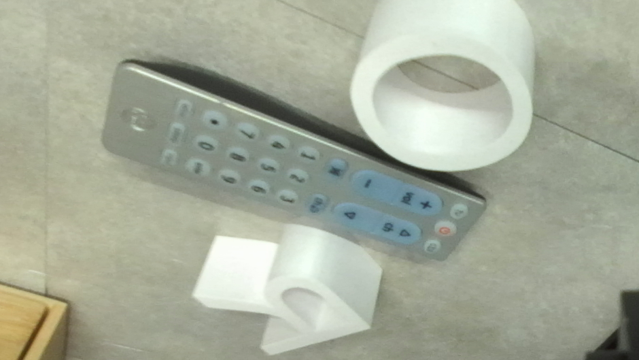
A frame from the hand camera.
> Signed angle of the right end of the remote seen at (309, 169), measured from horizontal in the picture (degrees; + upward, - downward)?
-21
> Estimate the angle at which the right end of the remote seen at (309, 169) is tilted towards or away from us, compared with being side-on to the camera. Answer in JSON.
{"direction": "away", "degrees": 7}
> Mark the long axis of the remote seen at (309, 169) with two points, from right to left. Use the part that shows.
(474, 233) and (108, 92)
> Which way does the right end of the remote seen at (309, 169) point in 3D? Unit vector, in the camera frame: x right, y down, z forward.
[0.93, 0.35, 0.14]
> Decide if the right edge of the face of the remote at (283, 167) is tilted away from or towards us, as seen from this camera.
Towards.
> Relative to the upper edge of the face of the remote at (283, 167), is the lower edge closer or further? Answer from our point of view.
Further.
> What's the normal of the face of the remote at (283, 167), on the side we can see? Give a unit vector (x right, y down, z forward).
[-0.14, 0.69, -0.71]
